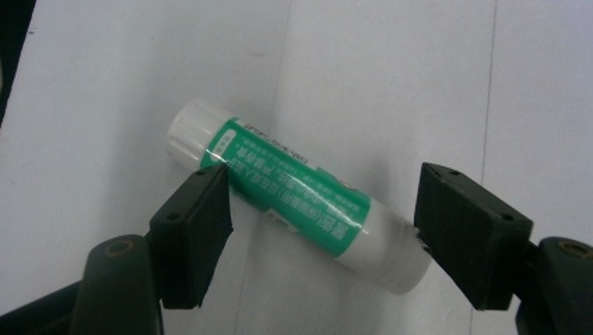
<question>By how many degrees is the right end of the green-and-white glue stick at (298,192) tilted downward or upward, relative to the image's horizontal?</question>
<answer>downward by 34 degrees</answer>
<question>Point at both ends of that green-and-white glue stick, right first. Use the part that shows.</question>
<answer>(422,275) and (179,112)</answer>
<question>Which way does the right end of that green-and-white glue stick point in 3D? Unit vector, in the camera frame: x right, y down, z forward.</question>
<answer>x=0.83, y=0.56, z=-0.04</answer>
